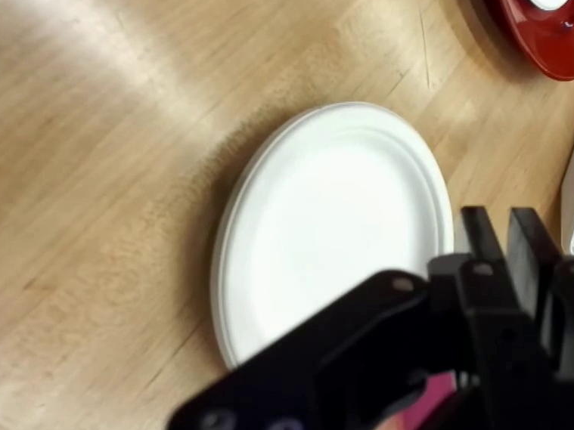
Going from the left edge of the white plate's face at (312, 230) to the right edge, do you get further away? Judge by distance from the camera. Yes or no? Yes
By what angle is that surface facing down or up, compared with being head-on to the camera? 12° down
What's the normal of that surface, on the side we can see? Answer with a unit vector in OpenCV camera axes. [0.62, 0.14, -0.77]
